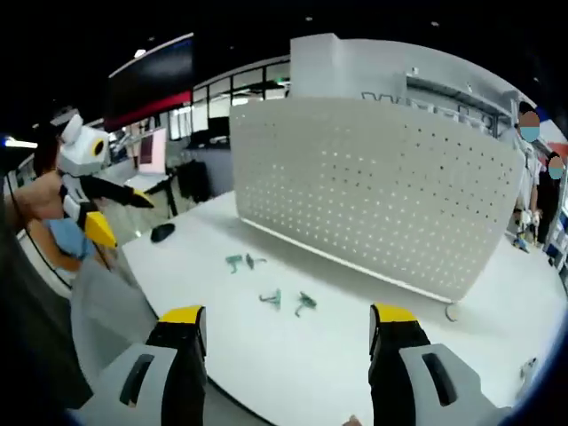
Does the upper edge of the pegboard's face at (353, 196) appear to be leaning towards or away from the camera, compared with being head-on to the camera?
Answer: Towards.
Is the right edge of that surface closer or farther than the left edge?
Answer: Closer.
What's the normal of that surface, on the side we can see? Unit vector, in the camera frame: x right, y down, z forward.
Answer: (-0.59, 0.38, -0.71)
